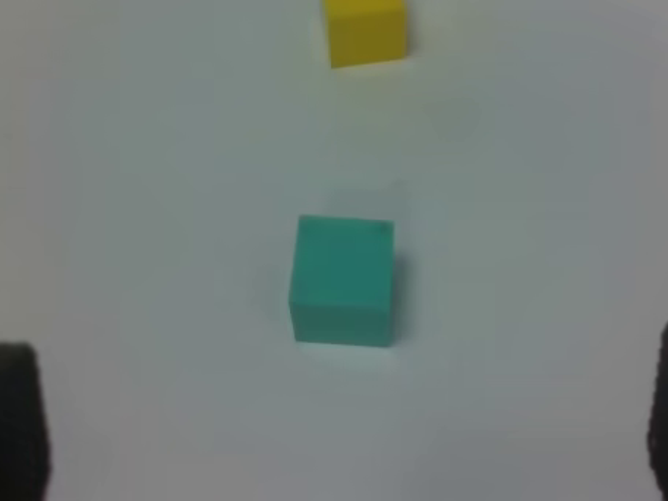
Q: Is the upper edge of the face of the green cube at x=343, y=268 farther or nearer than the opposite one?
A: Farther.
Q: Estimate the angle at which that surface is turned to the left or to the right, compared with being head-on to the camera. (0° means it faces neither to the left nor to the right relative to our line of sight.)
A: To the left by 2°.
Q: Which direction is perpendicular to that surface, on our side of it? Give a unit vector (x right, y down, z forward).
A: x=-0.05, y=-0.46, z=-0.89
